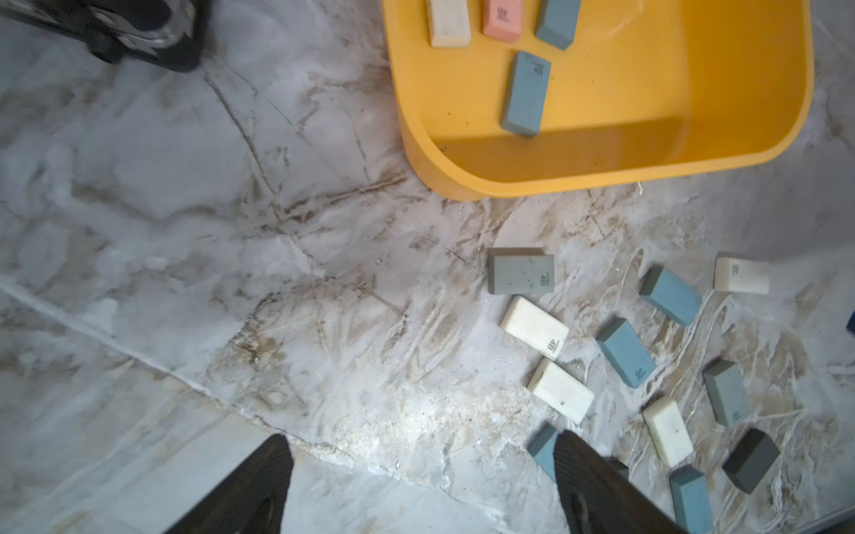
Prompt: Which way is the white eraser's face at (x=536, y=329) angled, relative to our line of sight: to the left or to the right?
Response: to the right

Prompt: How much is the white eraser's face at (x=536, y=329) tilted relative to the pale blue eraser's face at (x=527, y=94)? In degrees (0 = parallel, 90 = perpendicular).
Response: 1 deg

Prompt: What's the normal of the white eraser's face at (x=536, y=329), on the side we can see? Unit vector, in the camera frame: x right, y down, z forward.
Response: [0.20, 0.00, -0.98]

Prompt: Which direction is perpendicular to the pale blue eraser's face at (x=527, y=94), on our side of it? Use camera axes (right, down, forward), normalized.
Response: [0.20, 0.02, -0.98]

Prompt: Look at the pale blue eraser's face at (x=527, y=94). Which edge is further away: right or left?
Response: the right edge

